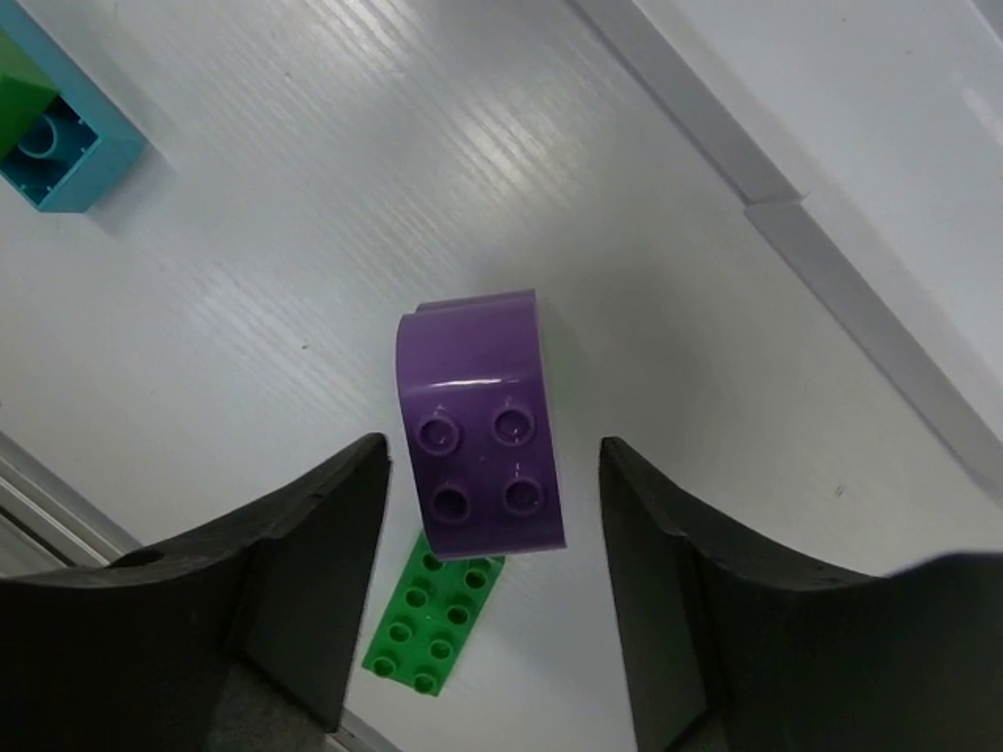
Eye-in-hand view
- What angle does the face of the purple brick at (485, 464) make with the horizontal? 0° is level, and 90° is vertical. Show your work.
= Normal (right, down, forward): x=-0.04, y=0.30, z=-0.95
Up: x=-0.07, y=0.25, z=-0.97
Result: 4 degrees
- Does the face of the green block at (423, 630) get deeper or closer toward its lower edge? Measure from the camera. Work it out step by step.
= Normal (right, down, forward): x=-0.03, y=0.25, z=-0.97
Result: deeper
